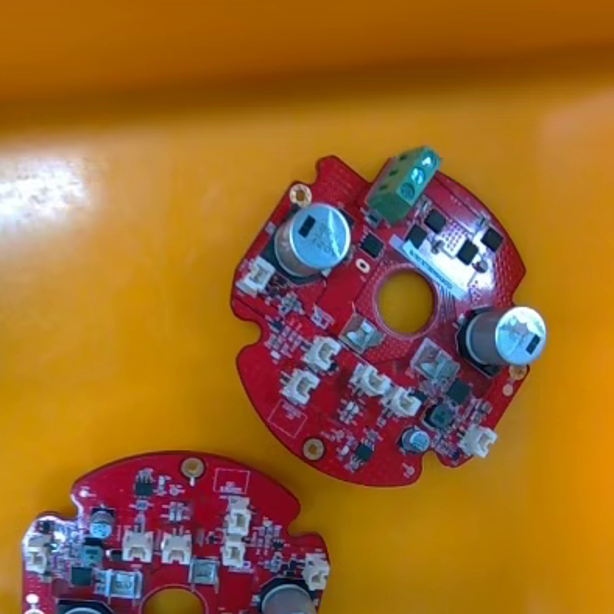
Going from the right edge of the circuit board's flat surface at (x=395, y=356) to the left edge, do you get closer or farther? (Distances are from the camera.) Closer
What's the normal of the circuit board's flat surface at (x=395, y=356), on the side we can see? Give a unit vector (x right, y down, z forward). [0.33, -0.10, -0.94]
